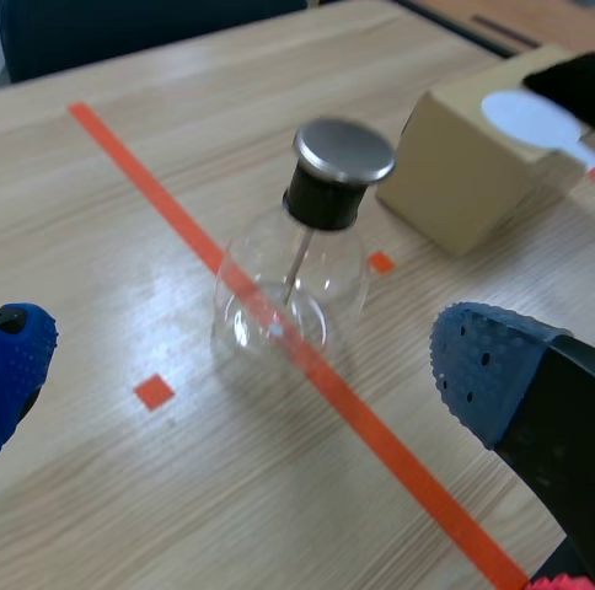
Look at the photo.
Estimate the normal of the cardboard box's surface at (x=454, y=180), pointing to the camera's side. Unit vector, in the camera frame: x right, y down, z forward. [-0.72, 0.44, -0.55]
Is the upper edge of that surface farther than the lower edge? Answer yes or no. no
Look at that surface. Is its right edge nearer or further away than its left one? nearer
